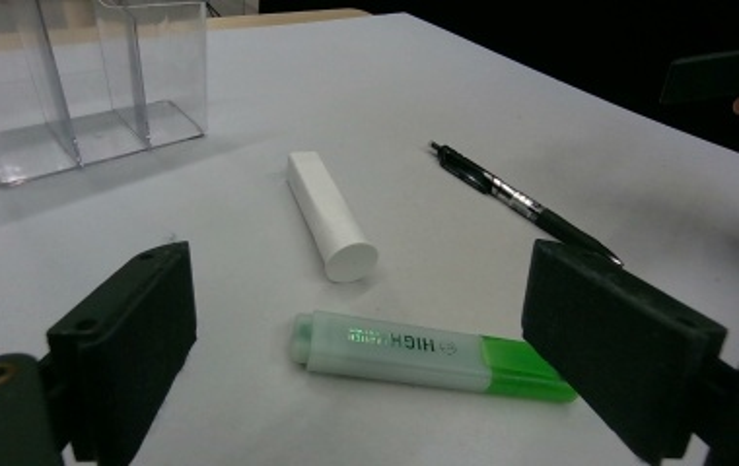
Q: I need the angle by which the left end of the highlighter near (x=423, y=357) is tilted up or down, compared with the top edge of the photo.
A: up by 9 deg
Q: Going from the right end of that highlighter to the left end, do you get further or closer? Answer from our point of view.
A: closer
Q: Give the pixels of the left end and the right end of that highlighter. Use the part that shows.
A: (x=291, y=336) and (x=576, y=382)
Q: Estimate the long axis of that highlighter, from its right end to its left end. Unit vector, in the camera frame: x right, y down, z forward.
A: x=-0.97, y=-0.18, z=-0.16
